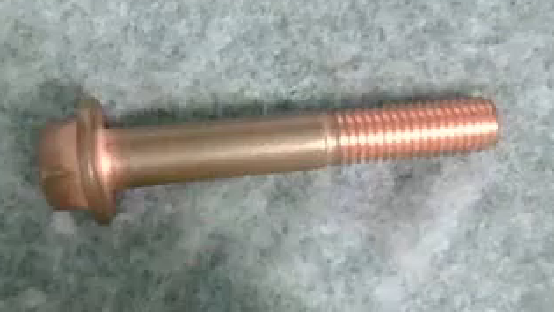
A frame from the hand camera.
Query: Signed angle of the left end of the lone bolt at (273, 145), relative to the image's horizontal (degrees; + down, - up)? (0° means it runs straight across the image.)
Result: 7
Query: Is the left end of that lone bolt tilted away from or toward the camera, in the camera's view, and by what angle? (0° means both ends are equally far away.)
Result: Toward by 3°.
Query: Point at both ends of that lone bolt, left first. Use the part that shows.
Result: (38, 172) and (500, 119)
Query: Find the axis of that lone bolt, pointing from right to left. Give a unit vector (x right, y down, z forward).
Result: (-0.99, 0.12, -0.05)
